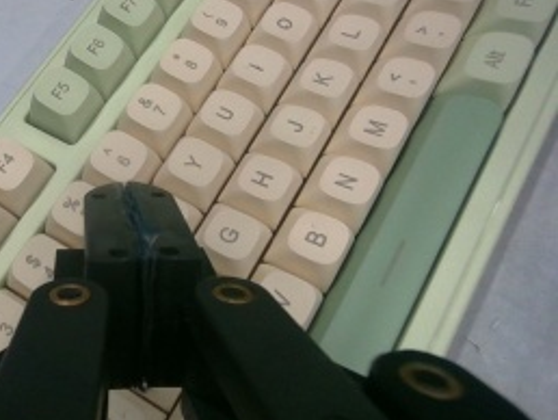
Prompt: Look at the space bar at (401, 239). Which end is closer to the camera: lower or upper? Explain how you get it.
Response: Ends: upper (468, 95); lower (342, 364)
Axis, lower to upper (right, down, forward): (0.40, -0.79, 0.47)
Result: lower

